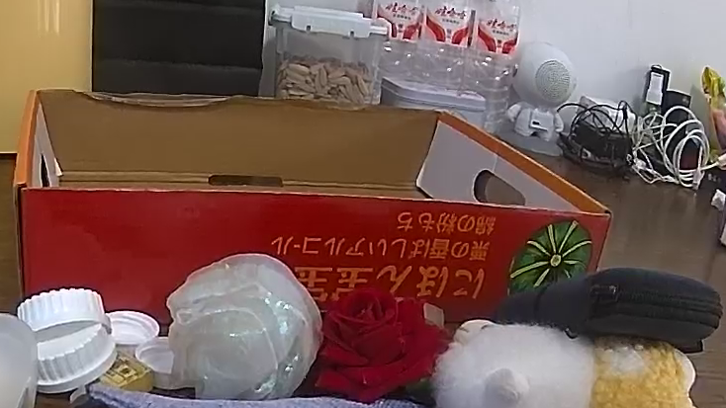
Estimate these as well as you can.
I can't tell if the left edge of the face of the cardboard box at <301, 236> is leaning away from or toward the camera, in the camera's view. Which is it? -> toward
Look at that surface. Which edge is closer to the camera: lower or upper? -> upper
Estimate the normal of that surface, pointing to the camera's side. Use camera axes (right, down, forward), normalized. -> (0.39, 0.38, -0.84)
